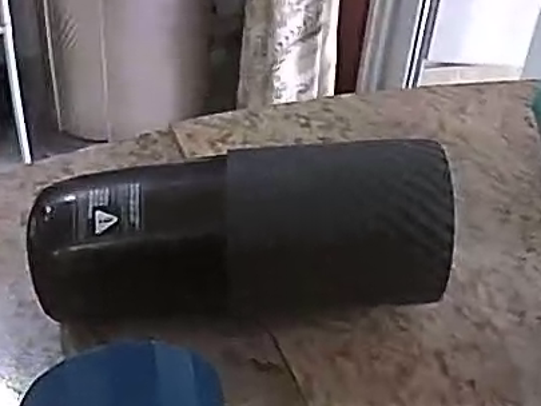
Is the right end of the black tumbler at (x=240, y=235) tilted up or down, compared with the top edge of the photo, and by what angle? up by 4°
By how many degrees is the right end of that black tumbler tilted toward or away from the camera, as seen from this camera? 0°
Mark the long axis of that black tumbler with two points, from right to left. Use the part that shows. (x=454, y=227) and (x=28, y=260)
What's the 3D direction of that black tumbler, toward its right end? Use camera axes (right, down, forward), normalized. x=1.00, y=-0.05, z=0.03
